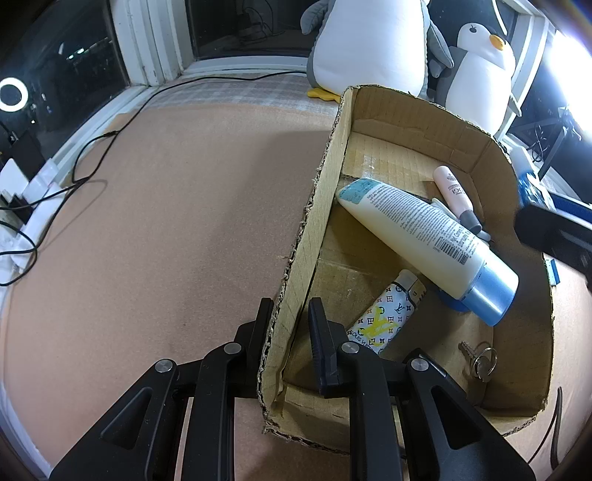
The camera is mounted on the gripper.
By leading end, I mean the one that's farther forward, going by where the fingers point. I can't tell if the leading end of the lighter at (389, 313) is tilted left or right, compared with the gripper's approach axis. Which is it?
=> Right
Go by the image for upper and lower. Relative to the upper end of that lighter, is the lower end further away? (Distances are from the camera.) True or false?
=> False
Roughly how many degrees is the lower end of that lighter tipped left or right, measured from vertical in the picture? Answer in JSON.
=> {"direction": "left", "degrees": 39}
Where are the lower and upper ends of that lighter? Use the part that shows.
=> (358, 348) and (417, 276)
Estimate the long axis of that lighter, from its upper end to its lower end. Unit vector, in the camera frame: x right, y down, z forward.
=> x=-0.74, y=0.58, z=-0.35
